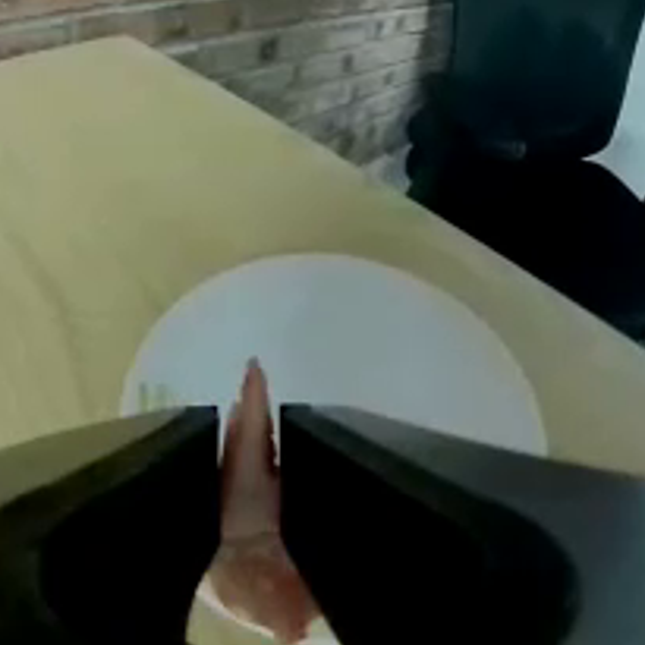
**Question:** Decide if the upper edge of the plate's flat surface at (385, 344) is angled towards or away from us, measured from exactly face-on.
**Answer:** Away.

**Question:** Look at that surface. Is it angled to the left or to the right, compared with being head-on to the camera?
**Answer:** Right.

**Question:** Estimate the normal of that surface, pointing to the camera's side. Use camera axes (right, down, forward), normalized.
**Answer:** (0.10, -0.55, -0.83)

